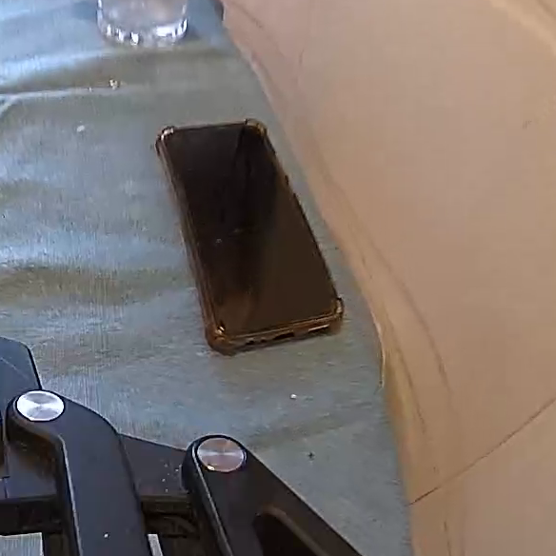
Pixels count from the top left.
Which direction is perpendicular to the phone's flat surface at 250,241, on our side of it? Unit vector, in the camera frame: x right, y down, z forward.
[0.24, -0.58, -0.78]

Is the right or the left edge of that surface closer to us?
The left edge

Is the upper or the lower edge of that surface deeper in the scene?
The upper edge

